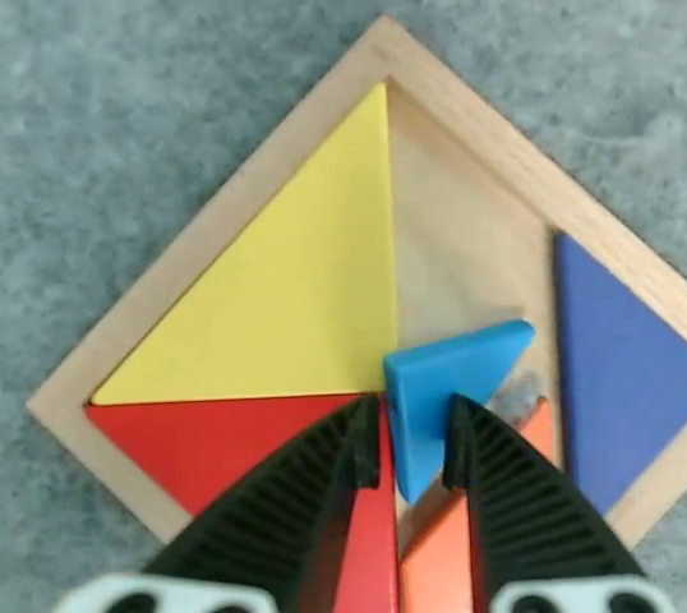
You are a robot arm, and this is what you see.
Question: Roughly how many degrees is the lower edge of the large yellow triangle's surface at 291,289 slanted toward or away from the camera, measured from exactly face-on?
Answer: toward by 5°

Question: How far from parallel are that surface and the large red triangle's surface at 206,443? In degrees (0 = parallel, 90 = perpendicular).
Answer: 1°

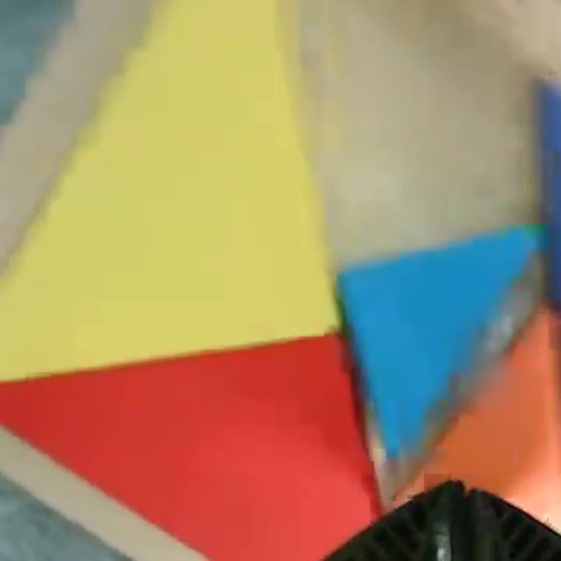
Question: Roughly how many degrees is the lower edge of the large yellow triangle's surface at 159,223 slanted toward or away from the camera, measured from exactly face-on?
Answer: away by 2°

